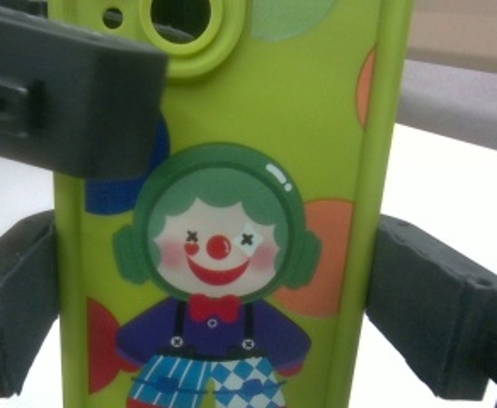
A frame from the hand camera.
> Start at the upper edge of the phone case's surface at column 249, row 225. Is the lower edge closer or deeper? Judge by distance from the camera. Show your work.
Normal (right, down, forward): [0.16, 0.23, -0.96]
Result: deeper
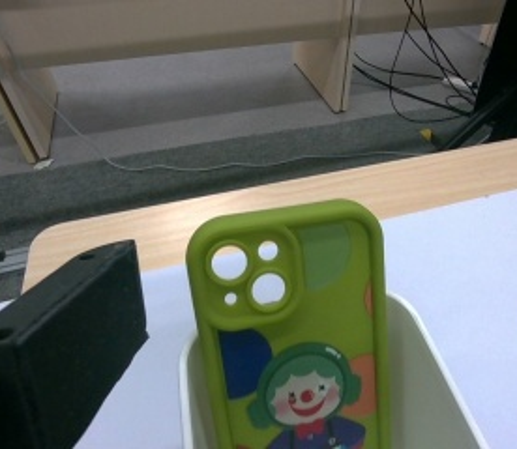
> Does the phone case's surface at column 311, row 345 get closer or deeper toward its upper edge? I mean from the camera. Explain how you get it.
Normal (right, down, forward): [0.16, 0.22, -0.96]
Result: closer
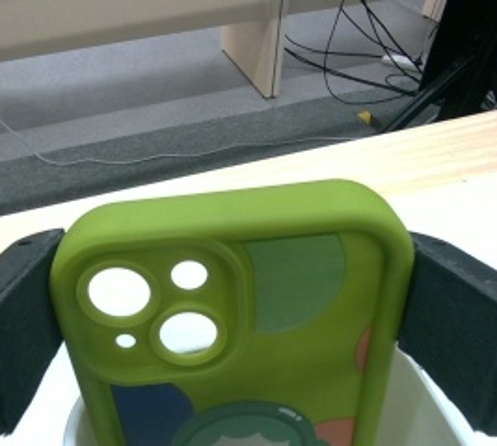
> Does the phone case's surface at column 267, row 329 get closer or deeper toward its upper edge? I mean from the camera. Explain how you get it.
Normal (right, down, forward): [0.18, 0.39, -0.90]
Result: closer
